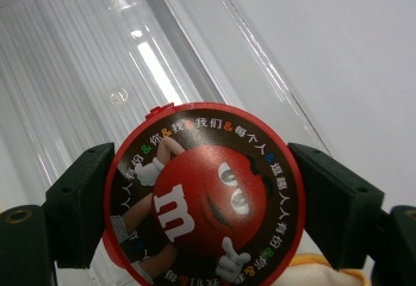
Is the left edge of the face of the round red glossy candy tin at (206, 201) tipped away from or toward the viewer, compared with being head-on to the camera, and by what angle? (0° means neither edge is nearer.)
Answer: toward by 4°
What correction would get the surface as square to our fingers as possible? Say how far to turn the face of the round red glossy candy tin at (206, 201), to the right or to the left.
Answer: turn it right by 2°
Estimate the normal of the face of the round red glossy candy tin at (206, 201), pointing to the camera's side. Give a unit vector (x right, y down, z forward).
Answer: (0.08, -0.09, -0.99)
